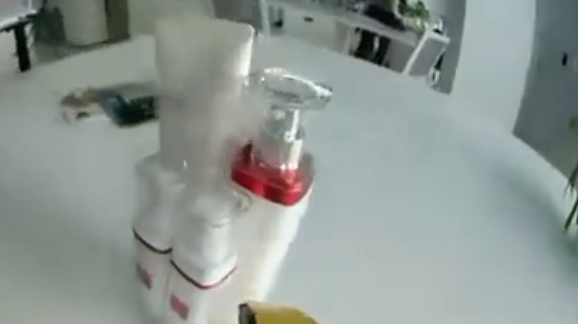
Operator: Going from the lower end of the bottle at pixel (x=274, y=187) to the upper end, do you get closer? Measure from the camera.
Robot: yes
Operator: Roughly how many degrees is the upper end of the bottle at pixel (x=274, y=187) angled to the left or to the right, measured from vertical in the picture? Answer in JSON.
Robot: {"direction": "right", "degrees": 8}
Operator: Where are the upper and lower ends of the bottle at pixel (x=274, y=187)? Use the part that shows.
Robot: (x=284, y=70) and (x=250, y=302)
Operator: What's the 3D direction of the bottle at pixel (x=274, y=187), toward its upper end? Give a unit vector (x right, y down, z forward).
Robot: [0.13, -0.94, -0.31]
